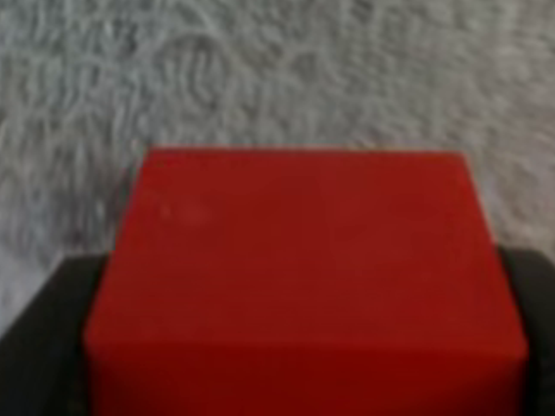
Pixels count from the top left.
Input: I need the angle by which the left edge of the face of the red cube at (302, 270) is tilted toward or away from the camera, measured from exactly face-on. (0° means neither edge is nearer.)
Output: 2 deg toward the camera
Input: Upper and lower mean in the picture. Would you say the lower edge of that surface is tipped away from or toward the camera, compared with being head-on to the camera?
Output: Toward the camera
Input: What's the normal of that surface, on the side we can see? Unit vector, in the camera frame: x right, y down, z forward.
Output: (0.01, -0.82, -0.58)
